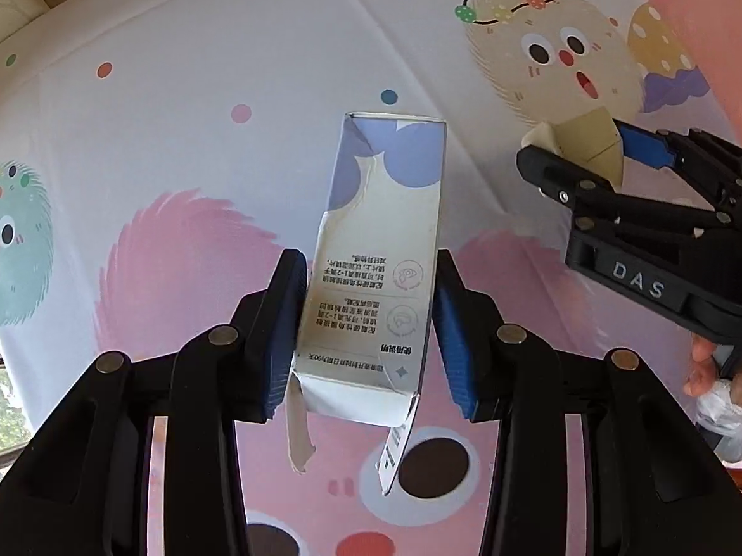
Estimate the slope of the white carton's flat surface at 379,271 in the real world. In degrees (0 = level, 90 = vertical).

14°.

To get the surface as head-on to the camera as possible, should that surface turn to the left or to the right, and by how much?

Turn it 2° to the right.

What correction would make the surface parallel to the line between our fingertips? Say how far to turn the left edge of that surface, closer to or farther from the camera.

Turn it 5° closer to the camera.

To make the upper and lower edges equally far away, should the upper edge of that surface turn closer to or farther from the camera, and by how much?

Turn it 14° closer to the camera.

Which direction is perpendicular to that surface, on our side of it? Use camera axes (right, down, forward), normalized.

x=-0.06, y=-0.22, z=-0.97

